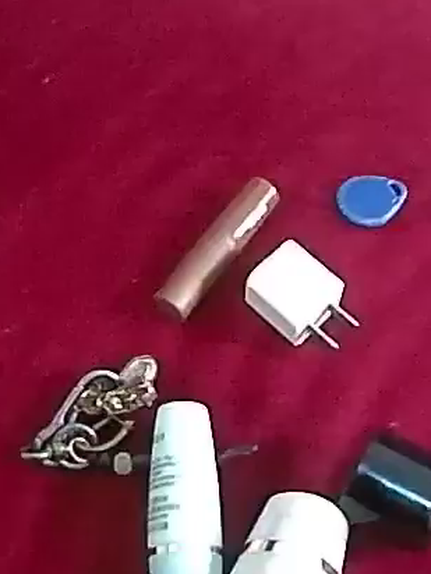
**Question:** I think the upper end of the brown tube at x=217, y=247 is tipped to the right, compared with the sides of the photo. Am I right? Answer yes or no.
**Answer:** yes

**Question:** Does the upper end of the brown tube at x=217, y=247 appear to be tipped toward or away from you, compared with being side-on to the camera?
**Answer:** away

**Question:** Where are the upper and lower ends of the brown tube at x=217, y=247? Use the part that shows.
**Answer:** x=271, y=183 and x=164, y=310

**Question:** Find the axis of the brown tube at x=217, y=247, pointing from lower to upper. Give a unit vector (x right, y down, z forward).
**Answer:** [0.58, -0.71, 0.40]

